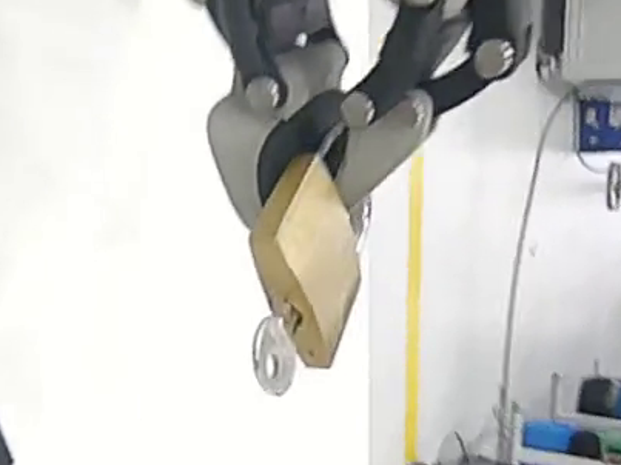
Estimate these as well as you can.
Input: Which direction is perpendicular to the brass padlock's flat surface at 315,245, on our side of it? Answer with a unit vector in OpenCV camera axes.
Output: [0.85, -0.14, -0.51]
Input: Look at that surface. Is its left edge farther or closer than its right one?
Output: Closer
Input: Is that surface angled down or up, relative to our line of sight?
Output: Up
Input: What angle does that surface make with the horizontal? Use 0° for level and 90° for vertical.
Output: 11 deg
